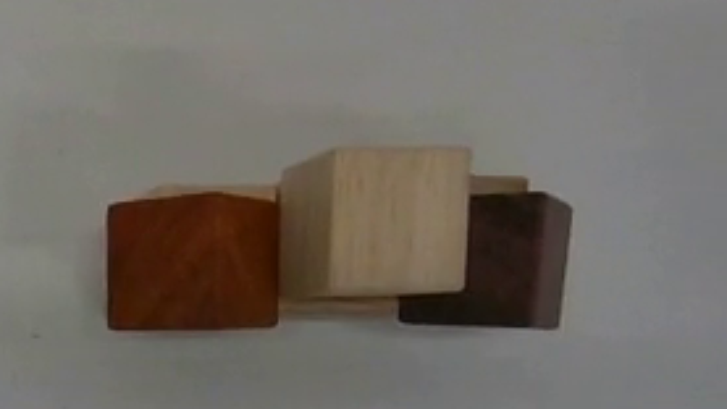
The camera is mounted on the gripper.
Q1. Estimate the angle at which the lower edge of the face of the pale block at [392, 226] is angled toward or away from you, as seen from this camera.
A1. toward me by 5°

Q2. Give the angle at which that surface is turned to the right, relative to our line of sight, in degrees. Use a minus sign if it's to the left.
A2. 26

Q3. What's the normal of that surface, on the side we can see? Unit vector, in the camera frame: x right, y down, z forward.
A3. x=0.42, y=-0.10, z=-0.90

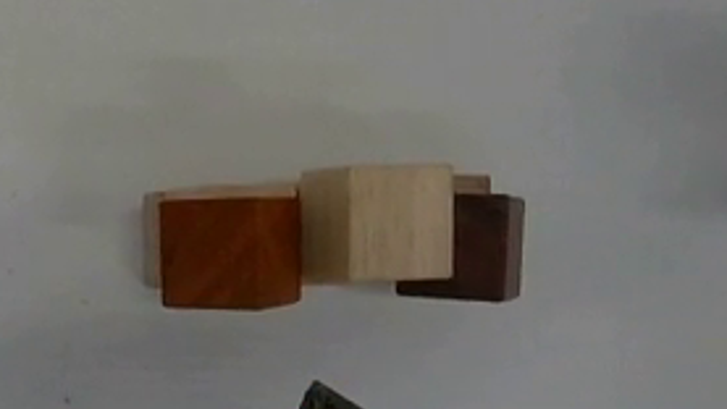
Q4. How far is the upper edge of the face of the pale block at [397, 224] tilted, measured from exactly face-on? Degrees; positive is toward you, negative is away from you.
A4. 0

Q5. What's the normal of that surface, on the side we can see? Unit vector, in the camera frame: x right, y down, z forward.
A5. x=0.47, y=-0.02, z=-0.88

